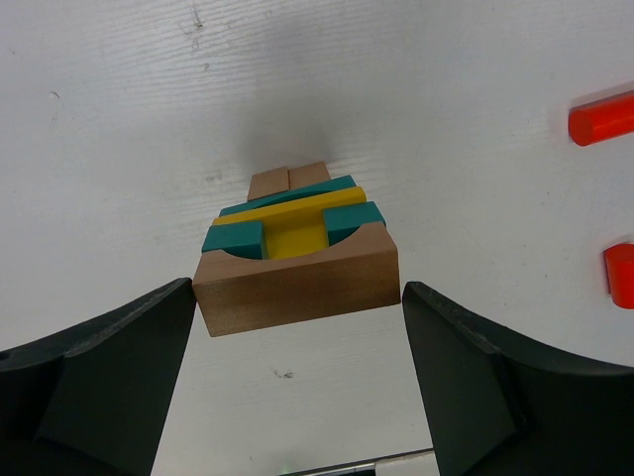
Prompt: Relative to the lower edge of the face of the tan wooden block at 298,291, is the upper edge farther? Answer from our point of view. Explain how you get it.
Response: Normal (right, down, forward): [0.06, 0.39, -0.92]
Result: no

